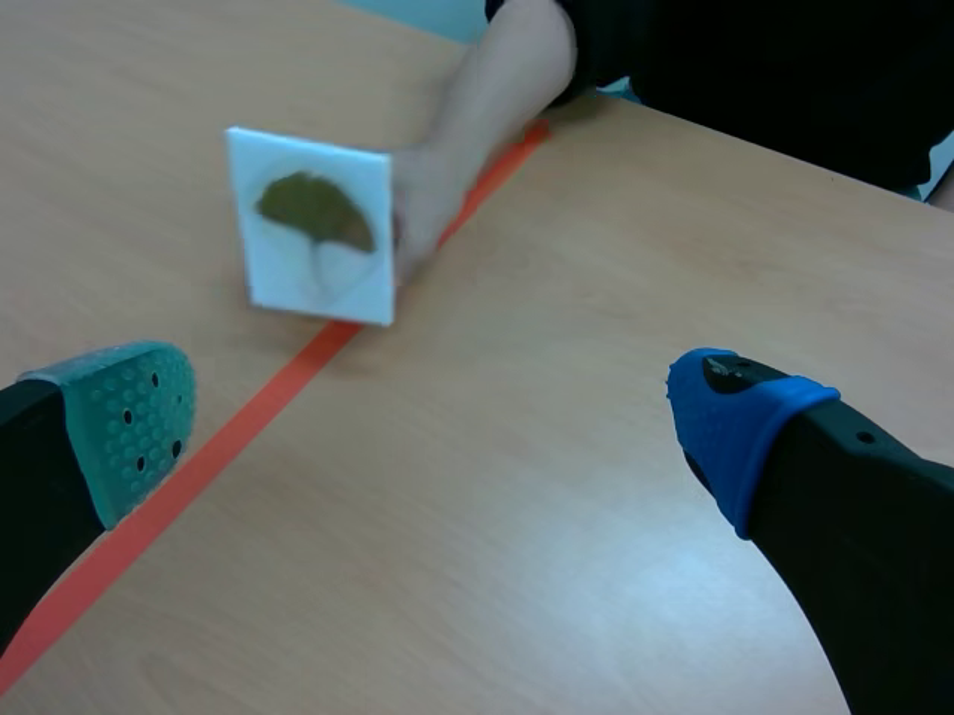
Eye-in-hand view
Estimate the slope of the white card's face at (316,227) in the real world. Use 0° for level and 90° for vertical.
73 degrees.
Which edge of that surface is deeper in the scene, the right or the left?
Left.
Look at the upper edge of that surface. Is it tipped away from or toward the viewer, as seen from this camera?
Toward.
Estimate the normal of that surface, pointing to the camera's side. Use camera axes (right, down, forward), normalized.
[-0.09, 0.58, -0.81]
